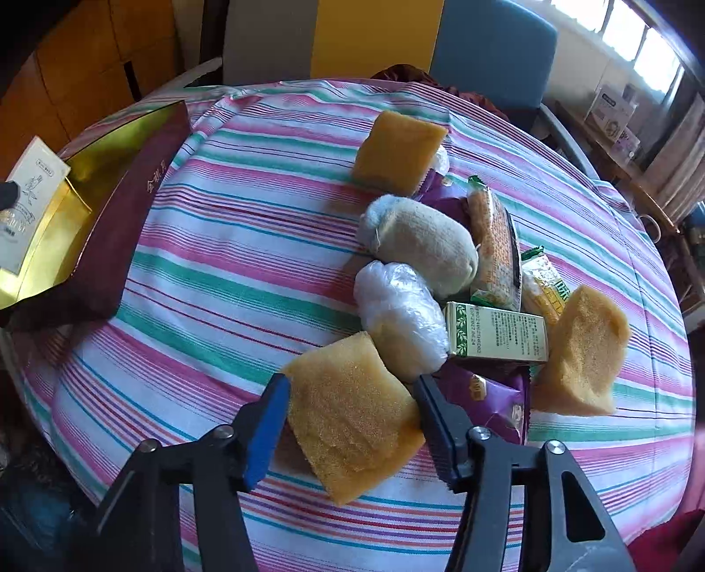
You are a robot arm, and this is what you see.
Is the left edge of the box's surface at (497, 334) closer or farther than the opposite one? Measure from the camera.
Closer.

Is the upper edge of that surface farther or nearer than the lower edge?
Farther.

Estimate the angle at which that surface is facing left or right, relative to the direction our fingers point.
Right by 5 deg.

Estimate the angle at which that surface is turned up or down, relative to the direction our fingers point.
Up by 37 deg.

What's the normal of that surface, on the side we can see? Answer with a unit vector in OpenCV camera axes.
x=0.08, y=-0.45, z=-0.89

